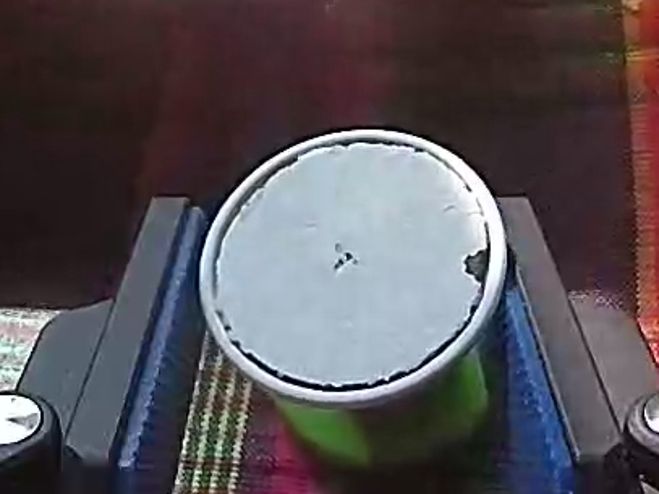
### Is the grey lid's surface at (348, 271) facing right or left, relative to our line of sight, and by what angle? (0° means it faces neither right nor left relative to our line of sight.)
6° left

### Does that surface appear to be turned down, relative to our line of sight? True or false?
False

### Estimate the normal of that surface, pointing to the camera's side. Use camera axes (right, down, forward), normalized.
(-0.11, -0.44, -0.89)

